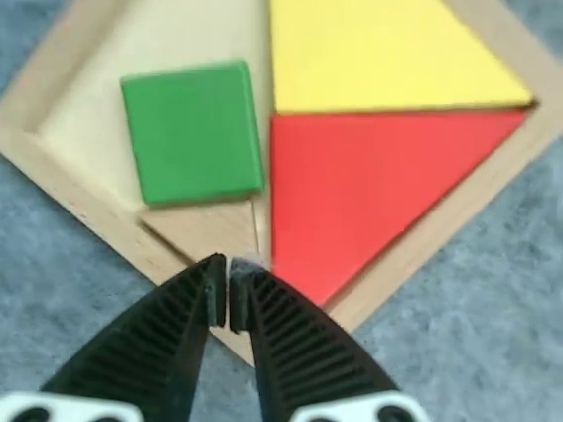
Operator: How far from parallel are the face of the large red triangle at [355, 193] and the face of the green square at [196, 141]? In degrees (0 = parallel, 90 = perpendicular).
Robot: 2°
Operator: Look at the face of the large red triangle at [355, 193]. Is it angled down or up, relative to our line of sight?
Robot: down
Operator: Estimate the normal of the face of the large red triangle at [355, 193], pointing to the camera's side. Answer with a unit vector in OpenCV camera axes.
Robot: (0.00, 0.27, -0.96)
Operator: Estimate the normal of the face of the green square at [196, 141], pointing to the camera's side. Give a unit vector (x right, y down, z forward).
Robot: (-0.01, 0.25, -0.97)
